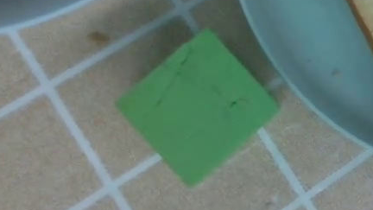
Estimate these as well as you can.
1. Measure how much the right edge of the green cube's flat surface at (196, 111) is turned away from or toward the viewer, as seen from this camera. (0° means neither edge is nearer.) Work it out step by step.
Normal (right, down, forward): (-0.08, -0.02, -1.00)
Result: toward the viewer by 4 degrees
